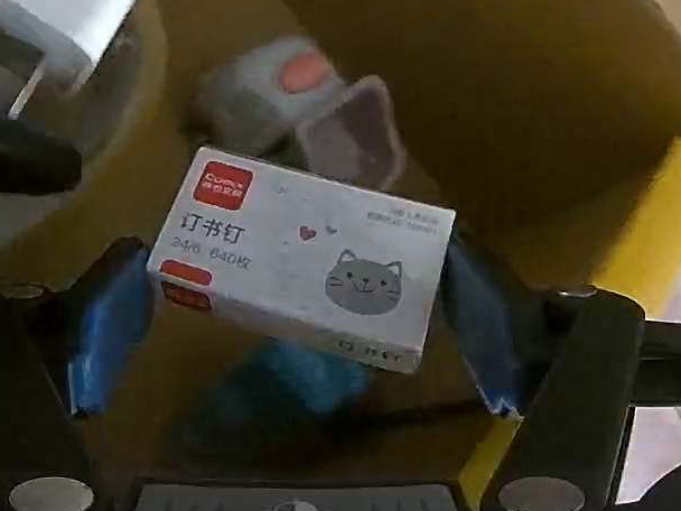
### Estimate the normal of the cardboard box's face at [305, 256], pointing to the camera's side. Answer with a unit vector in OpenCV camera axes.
x=-0.02, y=-0.41, z=-0.91

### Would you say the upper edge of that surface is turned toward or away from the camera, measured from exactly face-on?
away

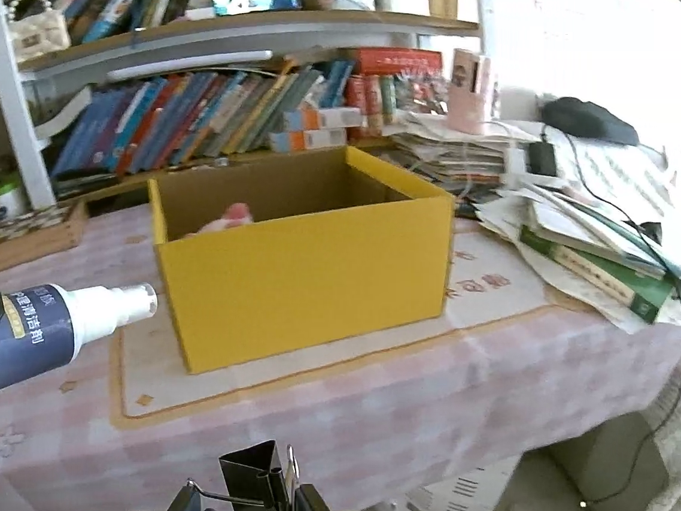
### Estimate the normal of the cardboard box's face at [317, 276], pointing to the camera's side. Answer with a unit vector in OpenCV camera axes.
x=0.38, y=0.40, z=-0.83

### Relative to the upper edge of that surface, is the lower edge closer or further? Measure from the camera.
further

